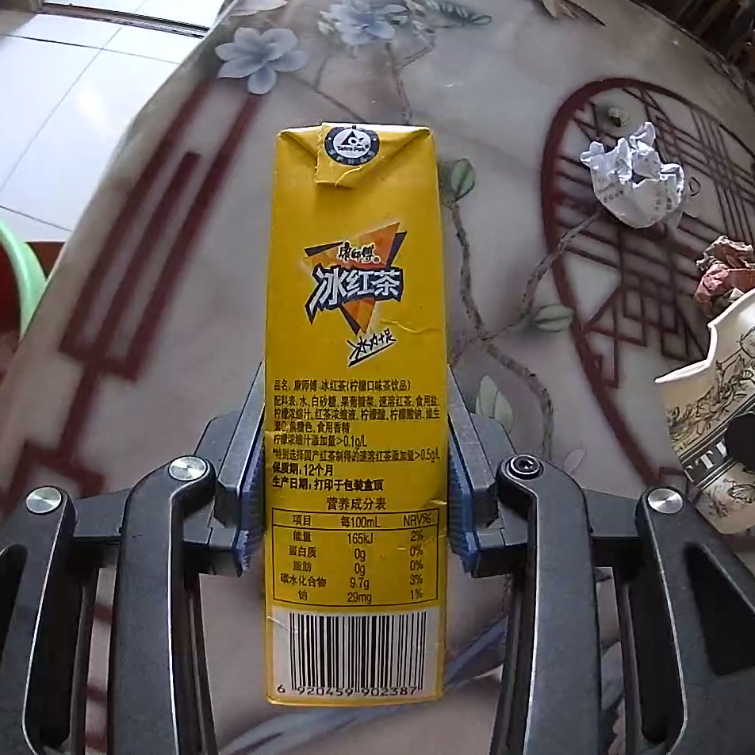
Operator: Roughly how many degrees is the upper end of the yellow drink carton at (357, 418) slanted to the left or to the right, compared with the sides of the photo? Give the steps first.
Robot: Ends: upper (349, 123); lower (365, 706)
Result: To the left by 2°
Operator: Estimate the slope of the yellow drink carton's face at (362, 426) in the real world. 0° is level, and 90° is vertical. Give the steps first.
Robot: Normal (right, down, forward): [0.05, 0.00, -1.00]
Up: [0.26, -0.22, -0.94]
Result: 18°
